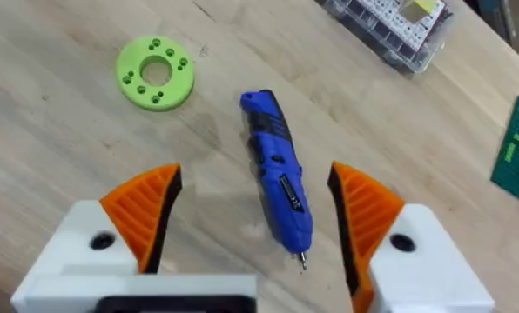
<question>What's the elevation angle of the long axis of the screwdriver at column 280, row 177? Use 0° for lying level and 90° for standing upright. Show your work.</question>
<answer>Ends: lower column 304, row 270; upper column 256, row 89
Axis, upper to lower (right, down, forward): (0.24, 0.95, -0.19)
Up: (0.30, -0.07, -0.95)
Result: 11°.</answer>
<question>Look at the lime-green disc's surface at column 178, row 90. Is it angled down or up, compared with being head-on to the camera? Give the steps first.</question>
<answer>Normal (right, down, forward): (0.29, -0.07, -0.95)
Result: Up.</answer>
